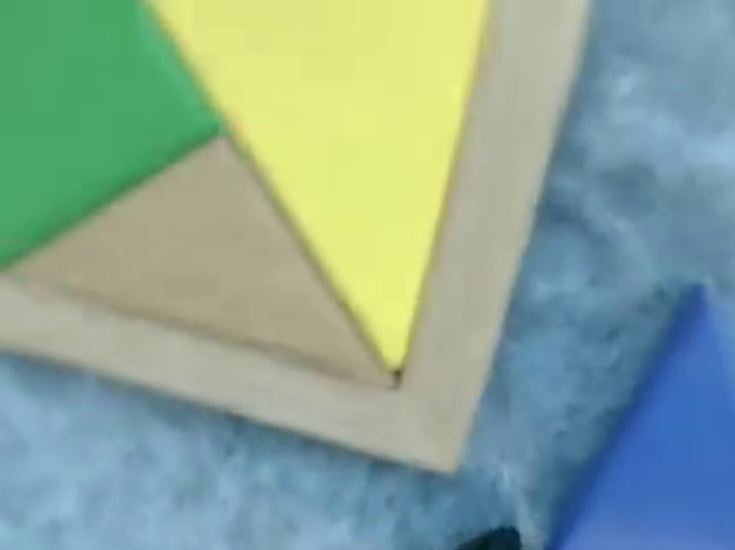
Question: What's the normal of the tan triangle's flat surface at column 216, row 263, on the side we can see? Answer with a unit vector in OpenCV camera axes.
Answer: [-0.26, 0.22, -0.94]

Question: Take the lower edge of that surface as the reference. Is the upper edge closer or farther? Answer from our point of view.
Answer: Closer

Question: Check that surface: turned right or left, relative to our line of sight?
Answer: Left

